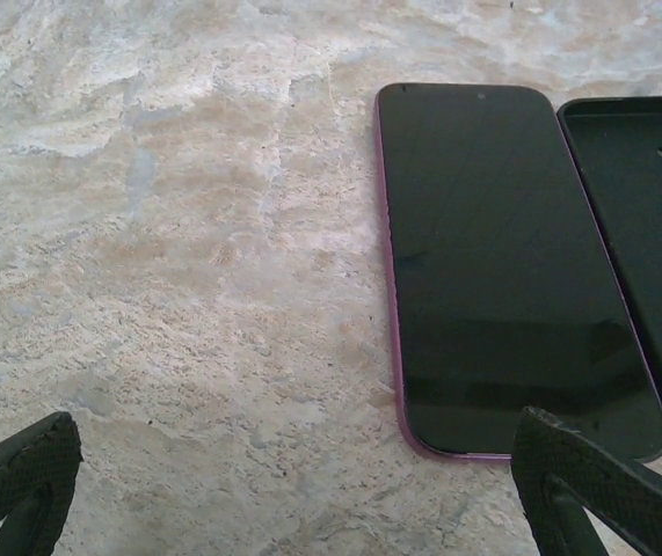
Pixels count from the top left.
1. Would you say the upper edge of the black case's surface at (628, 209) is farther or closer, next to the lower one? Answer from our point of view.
Farther.
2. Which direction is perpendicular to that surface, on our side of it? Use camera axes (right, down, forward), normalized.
(0.03, -0.51, -0.86)
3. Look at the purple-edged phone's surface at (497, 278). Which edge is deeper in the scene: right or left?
Right.
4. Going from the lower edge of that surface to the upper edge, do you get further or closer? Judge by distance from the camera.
Further.
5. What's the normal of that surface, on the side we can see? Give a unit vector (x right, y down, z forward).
(0.08, -0.50, -0.86)
